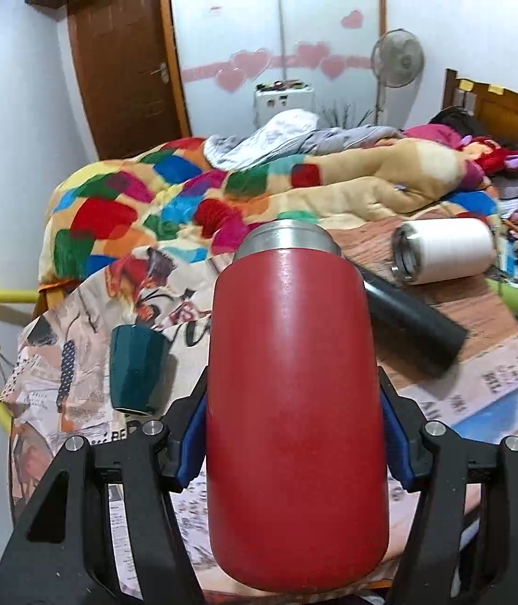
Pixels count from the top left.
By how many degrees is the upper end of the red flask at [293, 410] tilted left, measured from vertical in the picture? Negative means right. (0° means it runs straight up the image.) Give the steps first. Ends: upper [288, 220]; lower [299, 593]
Result: 2
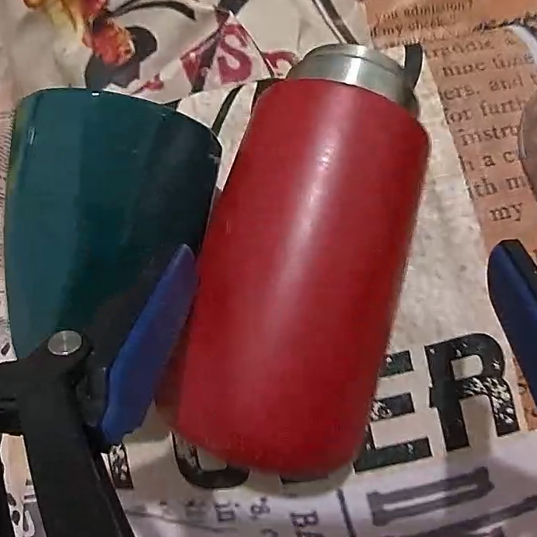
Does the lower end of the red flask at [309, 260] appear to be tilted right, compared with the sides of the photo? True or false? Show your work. Ends: lower [251, 469]; upper [366, 47]
Result: False.
